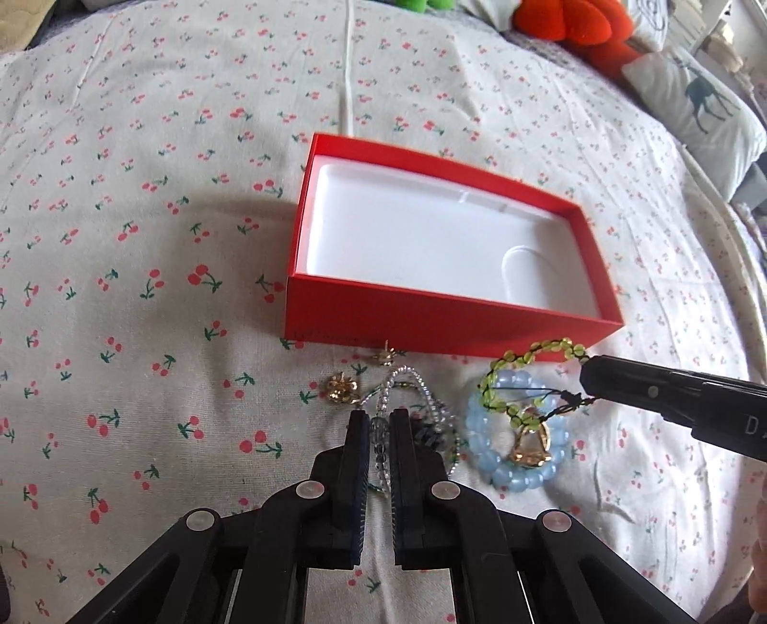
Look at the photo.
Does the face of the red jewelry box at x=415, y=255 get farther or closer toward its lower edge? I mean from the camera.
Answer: Closer.
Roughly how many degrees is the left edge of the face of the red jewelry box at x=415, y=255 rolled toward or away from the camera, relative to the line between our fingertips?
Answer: Toward the camera by 17°.
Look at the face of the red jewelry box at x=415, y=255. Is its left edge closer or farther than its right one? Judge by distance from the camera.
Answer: Closer.
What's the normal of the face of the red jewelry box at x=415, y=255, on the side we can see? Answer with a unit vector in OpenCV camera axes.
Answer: [0.30, -0.39, -0.87]
